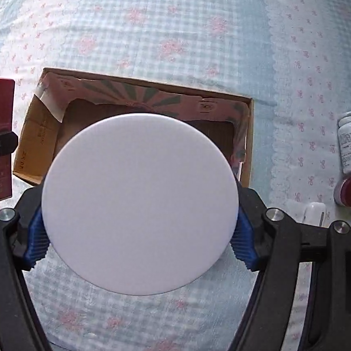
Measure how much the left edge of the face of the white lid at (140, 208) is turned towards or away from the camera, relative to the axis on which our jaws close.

1° away from the camera

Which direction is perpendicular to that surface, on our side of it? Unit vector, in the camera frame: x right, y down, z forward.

x=0.14, y=0.05, z=-0.99

